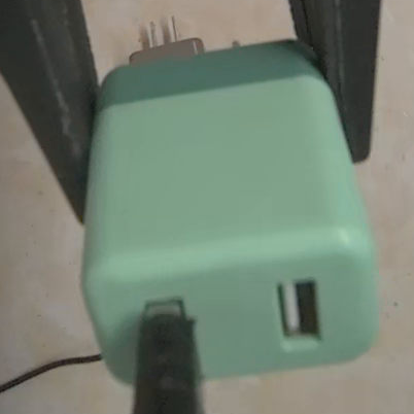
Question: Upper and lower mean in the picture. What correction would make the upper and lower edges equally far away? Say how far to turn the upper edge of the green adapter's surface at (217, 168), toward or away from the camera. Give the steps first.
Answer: Normal (right, down, forward): [-0.13, -0.58, -0.80]
Result: turn it 39° toward the camera

